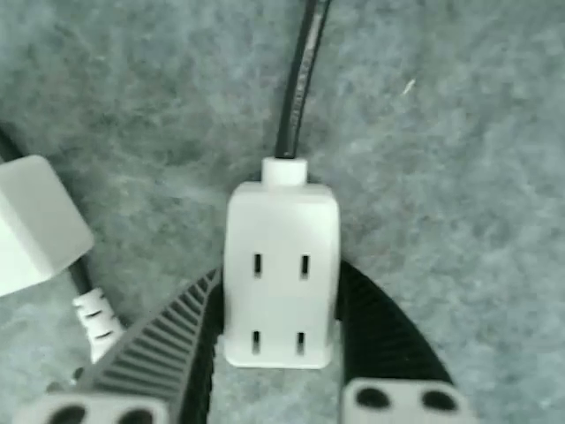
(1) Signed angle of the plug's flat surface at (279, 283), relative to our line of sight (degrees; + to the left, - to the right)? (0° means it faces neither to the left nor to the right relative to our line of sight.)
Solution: 4
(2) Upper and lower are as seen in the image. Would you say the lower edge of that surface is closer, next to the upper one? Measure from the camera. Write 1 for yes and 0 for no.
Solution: 0
